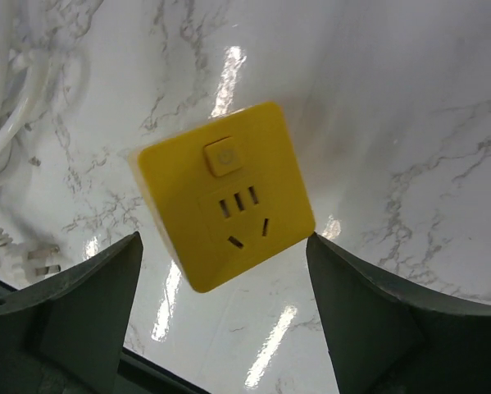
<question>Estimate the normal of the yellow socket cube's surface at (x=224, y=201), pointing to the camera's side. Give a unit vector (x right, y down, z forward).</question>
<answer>x=0.31, y=0.09, z=-0.95</answer>
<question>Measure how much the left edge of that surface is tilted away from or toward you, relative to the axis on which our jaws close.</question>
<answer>15° toward.</answer>
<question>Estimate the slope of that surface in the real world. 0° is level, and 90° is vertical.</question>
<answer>36°.</answer>
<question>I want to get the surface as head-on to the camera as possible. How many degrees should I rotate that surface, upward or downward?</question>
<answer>Turn it 6° up.</answer>
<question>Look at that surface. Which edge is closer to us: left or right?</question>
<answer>Left.</answer>
